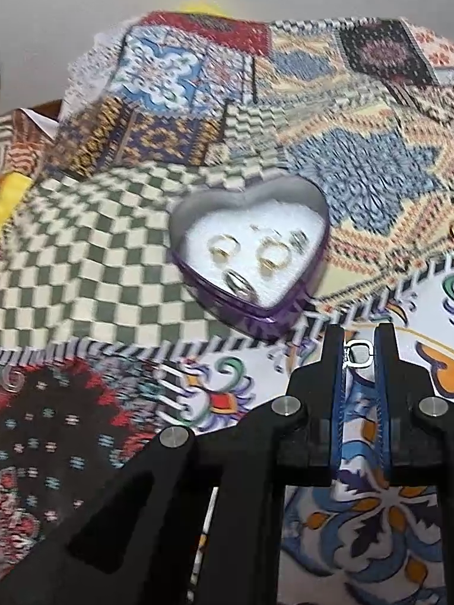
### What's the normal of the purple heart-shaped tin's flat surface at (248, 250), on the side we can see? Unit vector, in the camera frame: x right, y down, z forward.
[-0.20, -0.59, -0.78]

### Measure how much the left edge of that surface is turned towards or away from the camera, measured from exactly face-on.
Away by 12 degrees.

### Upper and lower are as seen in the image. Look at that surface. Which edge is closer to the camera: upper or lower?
Lower.

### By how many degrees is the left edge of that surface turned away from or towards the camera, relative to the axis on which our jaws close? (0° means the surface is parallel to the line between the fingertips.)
Towards by 4 degrees.

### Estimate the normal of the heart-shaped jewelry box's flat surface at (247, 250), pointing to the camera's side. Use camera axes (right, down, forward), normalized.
[-0.21, -0.59, -0.78]

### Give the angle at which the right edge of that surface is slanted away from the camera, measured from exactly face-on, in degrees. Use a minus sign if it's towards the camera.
-12

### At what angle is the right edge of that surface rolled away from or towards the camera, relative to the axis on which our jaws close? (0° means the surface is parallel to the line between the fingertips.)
Away by 3 degrees.

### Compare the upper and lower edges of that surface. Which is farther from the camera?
Upper.

